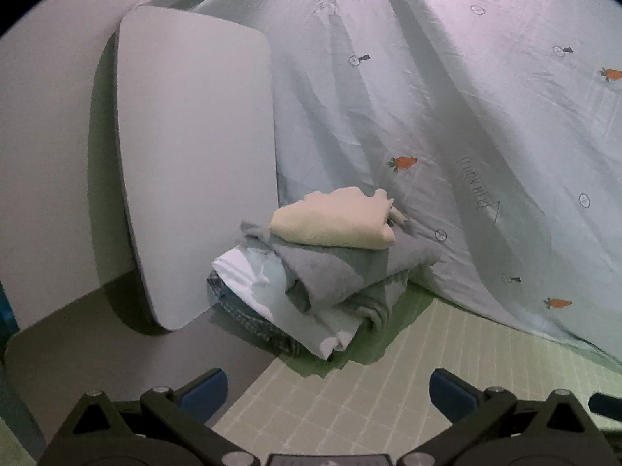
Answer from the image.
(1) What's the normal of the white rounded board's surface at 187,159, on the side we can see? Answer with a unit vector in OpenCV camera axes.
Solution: x=0.86, y=0.08, z=-0.50
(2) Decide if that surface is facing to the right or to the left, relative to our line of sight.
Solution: Right
